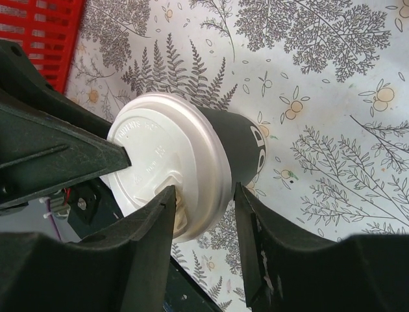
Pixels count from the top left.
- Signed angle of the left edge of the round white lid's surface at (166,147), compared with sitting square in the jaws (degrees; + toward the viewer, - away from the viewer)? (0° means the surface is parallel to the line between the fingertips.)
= -34
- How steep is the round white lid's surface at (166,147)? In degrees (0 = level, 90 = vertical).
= 3°
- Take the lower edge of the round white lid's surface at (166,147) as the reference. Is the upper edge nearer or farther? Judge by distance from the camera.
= nearer
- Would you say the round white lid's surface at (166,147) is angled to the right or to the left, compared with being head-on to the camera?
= left
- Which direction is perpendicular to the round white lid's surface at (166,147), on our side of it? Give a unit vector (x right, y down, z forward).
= (-0.58, 0.18, -0.79)
